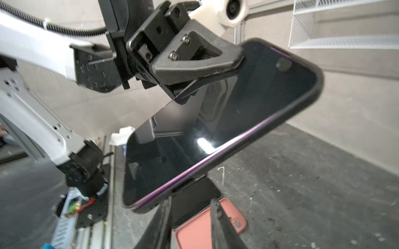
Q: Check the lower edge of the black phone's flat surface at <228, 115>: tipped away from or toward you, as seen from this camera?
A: Toward
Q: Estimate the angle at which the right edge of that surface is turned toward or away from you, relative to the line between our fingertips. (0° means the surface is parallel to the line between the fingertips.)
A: Toward by 34°
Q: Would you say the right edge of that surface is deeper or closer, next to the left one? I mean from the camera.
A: Closer
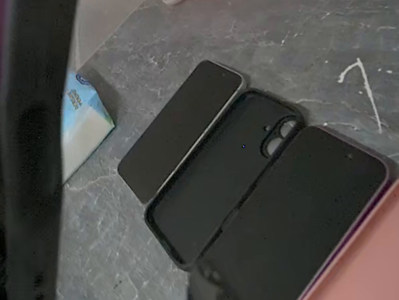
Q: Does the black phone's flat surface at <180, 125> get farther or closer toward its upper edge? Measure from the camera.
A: Farther
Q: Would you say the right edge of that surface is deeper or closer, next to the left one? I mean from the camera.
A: Closer
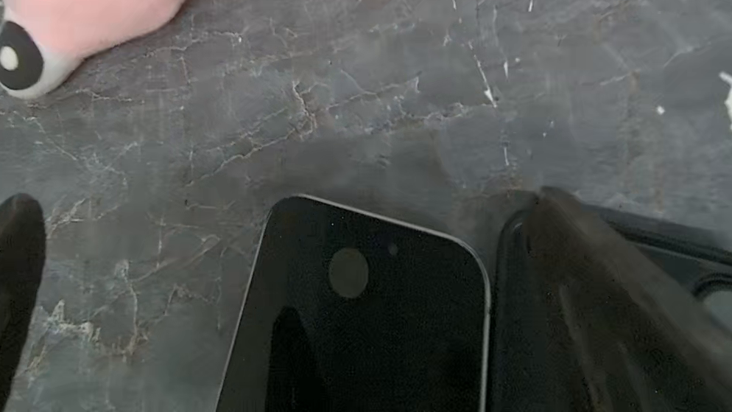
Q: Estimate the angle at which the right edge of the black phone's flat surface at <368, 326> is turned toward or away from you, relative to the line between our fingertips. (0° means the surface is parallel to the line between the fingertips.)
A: Toward by 17°
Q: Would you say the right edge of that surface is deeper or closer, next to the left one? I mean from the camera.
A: Closer
